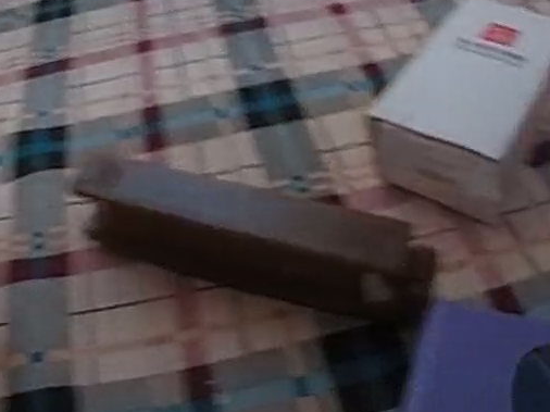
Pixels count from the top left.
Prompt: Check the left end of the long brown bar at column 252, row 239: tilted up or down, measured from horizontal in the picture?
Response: Up.

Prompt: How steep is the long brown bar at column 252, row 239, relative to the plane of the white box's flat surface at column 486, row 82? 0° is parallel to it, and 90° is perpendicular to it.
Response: 1°.

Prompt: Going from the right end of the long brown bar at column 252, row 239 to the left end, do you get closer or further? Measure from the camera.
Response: Further.

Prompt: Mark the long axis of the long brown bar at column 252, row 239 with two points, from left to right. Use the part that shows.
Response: column 72, row 188 and column 433, row 287

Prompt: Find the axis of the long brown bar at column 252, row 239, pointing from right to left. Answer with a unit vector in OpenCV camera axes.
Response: (-0.93, -0.24, 0.28)

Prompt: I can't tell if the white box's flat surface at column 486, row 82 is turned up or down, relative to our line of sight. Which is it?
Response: Up.

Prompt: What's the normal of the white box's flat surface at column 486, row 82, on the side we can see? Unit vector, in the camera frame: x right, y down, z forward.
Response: (-0.09, -0.64, -0.76)

